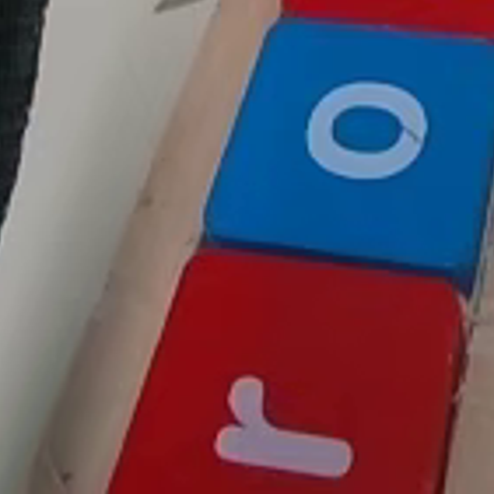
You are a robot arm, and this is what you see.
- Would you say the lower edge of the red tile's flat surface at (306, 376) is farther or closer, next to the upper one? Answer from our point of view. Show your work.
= Normal (right, down, forward): x=-0.18, y=-0.52, z=-0.84
Result: closer
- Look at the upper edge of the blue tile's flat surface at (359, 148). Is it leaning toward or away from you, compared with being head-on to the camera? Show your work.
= Normal (right, down, forward): x=-0.16, y=-0.55, z=-0.82
Result: away from me
